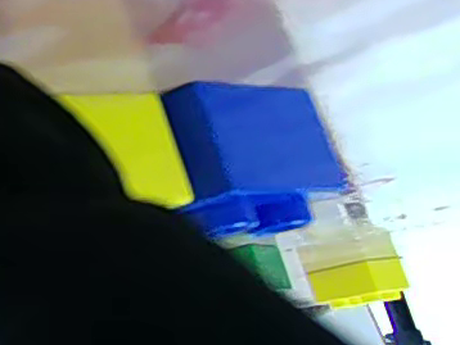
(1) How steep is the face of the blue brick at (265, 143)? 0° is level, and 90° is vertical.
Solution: 88°.
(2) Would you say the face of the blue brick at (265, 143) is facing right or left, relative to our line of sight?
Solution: Right.
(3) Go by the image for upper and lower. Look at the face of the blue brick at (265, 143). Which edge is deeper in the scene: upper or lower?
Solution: Upper.
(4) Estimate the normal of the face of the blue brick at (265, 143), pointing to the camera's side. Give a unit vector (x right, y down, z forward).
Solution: [0.82, -0.33, -0.47]
